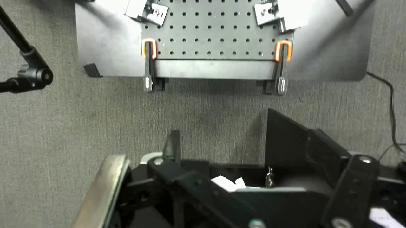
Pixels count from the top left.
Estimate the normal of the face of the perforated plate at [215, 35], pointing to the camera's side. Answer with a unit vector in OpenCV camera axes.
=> x=-0.05, y=0.16, z=-0.99
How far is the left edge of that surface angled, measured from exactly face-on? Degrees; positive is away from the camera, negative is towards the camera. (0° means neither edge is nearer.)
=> 0
